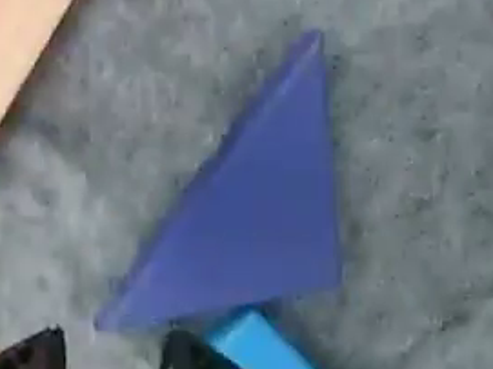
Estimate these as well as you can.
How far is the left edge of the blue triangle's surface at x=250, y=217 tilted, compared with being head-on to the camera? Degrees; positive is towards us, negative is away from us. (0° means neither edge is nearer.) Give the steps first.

Normal (right, down, forward): [0.11, 0.30, -0.95]
Result: 7

